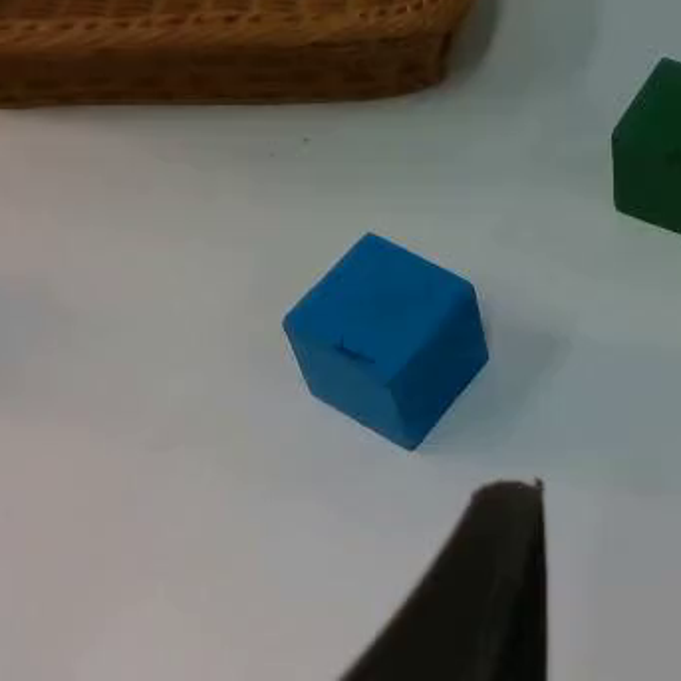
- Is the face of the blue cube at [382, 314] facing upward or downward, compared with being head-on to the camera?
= up
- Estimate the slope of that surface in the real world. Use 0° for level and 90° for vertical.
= 0°
